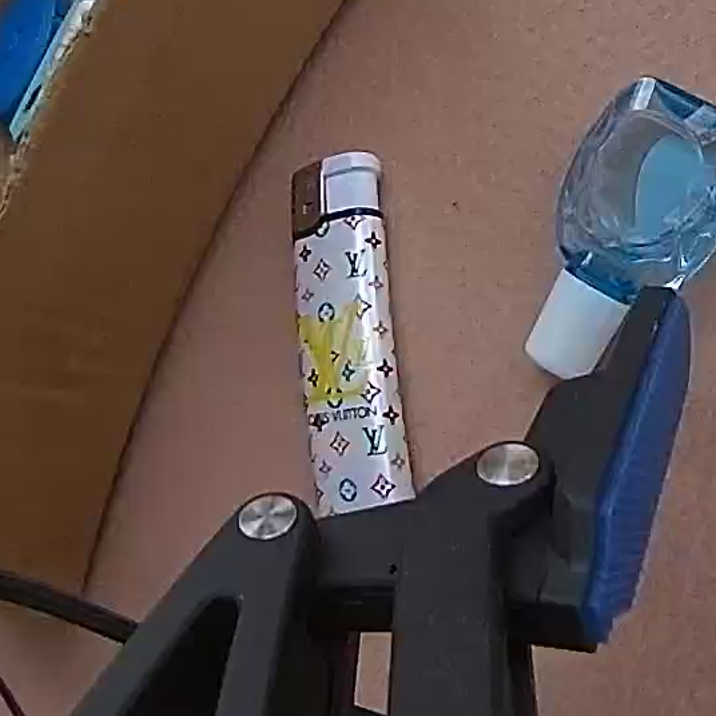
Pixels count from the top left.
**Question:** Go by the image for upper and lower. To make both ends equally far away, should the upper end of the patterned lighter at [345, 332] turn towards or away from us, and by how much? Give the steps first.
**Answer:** Ends: upper [341, 152]; lower [364, 512]
Axis, lower to upper (right, down, forward): x=-0.04, y=-0.98, z=0.18
Result: Turn it 12° towards us.

